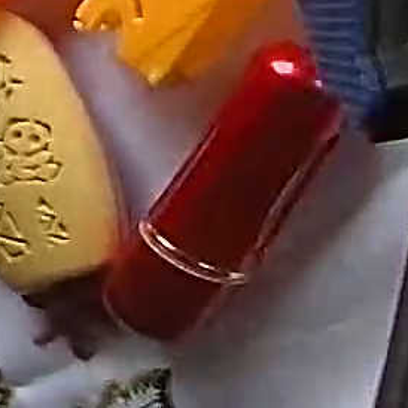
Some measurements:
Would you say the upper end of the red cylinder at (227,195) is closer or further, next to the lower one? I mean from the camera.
closer
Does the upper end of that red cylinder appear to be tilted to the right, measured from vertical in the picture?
yes
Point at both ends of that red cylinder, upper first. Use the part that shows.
(321,56) and (125,326)
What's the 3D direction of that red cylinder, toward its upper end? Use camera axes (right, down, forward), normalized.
[0.51, -0.80, -0.32]
